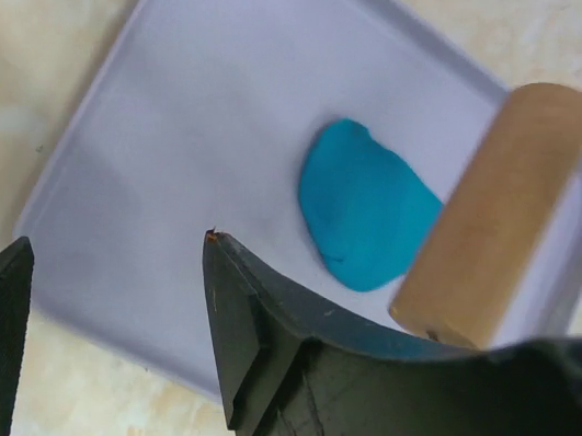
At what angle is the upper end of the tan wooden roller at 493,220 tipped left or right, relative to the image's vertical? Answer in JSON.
{"direction": "right", "degrees": 24}

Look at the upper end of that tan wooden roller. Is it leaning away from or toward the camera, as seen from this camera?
away

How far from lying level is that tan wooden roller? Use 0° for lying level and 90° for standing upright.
1°

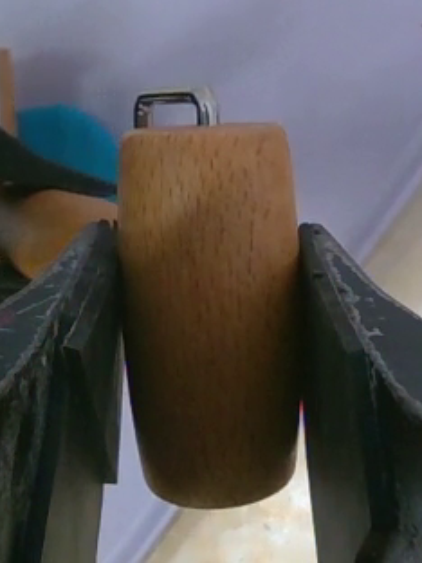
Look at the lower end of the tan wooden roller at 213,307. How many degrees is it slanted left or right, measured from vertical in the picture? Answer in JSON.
{"direction": "right", "degrees": 3}

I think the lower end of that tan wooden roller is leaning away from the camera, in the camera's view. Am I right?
yes

